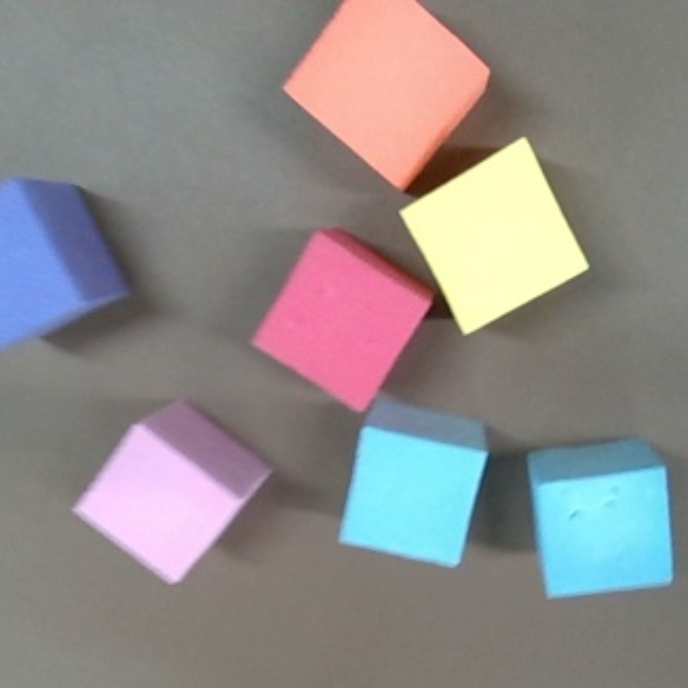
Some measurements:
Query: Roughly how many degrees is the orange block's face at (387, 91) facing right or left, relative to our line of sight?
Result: 4 deg left
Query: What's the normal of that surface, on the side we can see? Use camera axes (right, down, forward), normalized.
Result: (-0.12, 0.15, -0.98)
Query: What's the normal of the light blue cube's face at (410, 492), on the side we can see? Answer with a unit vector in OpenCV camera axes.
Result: (-0.11, 0.13, -0.98)
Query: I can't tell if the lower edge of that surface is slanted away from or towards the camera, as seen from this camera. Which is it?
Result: away
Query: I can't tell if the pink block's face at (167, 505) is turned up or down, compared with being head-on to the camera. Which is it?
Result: down
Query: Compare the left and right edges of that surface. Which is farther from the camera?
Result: left
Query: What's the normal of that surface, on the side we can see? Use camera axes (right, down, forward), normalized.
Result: (-0.16, 0.14, -0.98)
